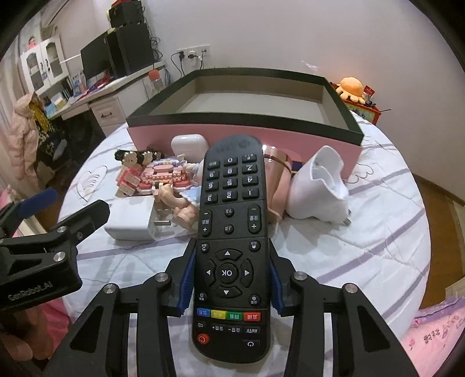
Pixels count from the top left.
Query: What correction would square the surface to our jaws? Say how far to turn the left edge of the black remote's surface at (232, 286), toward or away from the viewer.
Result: turn it 17° toward the viewer
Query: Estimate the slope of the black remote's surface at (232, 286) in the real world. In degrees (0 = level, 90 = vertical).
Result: 17°
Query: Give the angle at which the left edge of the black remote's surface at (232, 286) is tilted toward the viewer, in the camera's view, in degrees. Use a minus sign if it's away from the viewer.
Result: -16
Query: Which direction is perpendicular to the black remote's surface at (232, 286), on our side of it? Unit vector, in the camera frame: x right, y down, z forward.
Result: [-0.28, -0.46, -0.84]
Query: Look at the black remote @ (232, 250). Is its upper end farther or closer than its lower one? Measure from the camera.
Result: farther
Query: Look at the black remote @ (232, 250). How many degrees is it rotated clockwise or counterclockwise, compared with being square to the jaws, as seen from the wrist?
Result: 2° clockwise
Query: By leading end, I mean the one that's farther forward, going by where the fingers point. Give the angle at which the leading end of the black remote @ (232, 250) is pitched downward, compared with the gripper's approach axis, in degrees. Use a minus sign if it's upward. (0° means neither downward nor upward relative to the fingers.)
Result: -51
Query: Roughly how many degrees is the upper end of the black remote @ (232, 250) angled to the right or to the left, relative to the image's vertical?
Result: 1° to the right
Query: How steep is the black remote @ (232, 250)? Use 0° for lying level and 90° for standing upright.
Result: 12°
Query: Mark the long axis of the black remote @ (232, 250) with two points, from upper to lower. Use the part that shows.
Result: (234, 135) and (229, 363)
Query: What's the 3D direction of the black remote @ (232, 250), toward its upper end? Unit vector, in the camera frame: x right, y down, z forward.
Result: [0.02, -0.89, 0.46]
